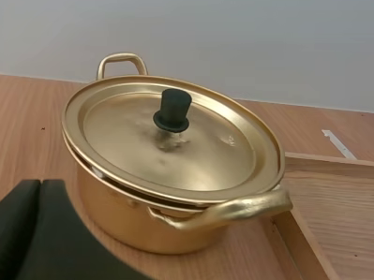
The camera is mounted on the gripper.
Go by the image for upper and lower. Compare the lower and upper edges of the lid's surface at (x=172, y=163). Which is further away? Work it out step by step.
Normal (right, down, forward): x=0.25, y=-0.82, z=-0.52
Result: the upper edge
